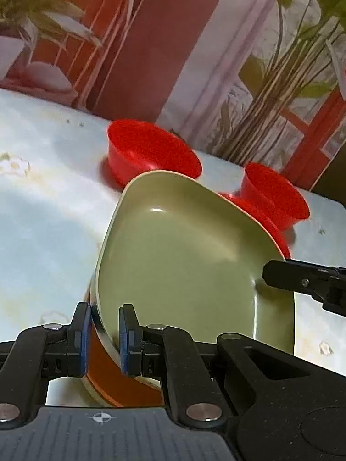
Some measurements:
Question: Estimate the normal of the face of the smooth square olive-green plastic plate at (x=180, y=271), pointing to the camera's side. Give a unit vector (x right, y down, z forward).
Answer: [0.58, -0.49, -0.65]

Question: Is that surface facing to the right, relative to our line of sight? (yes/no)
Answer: Yes

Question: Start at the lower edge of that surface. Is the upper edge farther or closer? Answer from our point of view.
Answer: Farther

